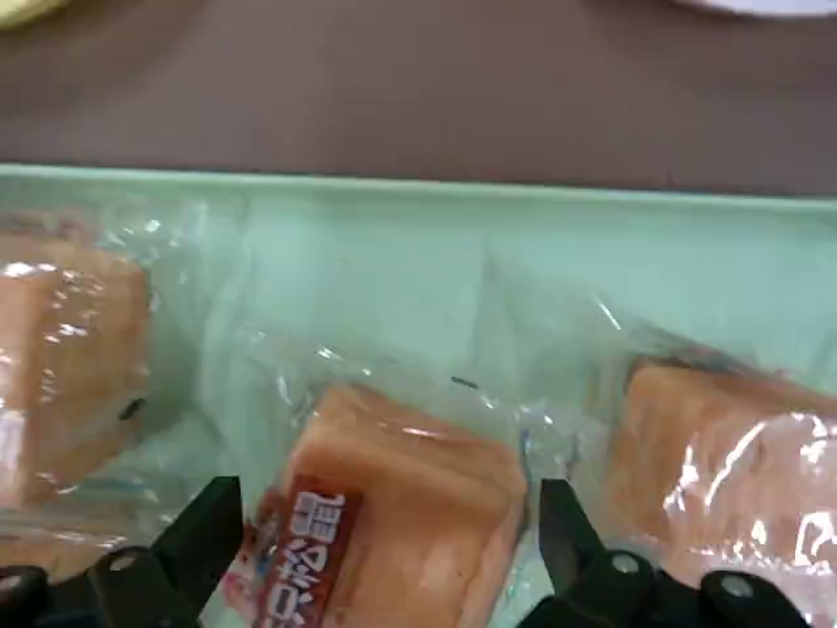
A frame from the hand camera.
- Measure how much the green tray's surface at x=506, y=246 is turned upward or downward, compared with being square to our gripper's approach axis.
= 2° down
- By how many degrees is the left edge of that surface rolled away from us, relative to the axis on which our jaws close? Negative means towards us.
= -2
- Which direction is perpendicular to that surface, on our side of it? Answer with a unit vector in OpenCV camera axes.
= x=0.01, y=0.14, z=-0.99
